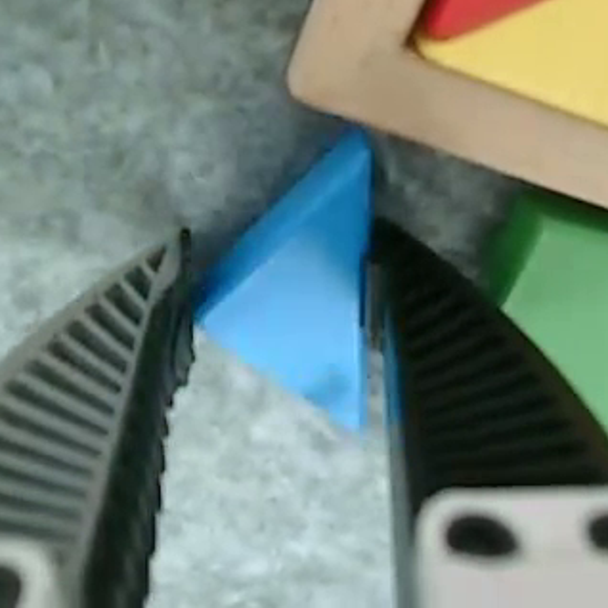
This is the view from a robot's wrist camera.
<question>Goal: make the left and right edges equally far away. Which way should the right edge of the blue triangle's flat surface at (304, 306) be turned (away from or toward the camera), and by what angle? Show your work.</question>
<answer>Normal (right, down, forward): (0.09, 0.62, -0.78)
Result: turn it toward the camera by 6°</answer>
